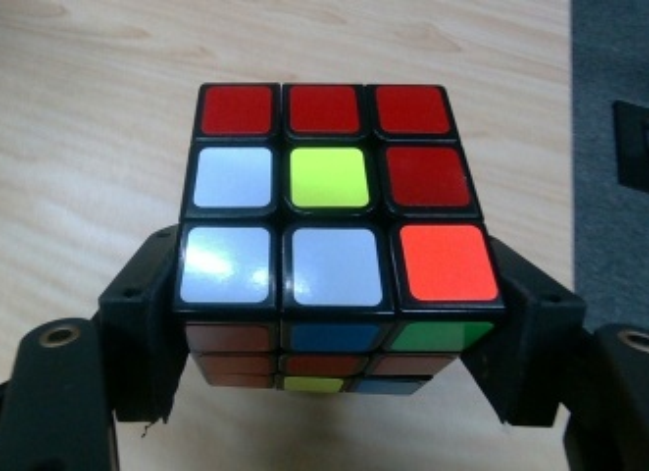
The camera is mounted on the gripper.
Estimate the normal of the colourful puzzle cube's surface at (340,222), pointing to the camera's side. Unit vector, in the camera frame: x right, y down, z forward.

(0.10, -0.46, -0.88)

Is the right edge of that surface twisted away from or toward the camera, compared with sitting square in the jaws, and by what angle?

0 degrees

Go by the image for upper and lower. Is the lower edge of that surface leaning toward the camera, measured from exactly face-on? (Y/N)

Y

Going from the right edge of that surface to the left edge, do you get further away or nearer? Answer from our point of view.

Nearer

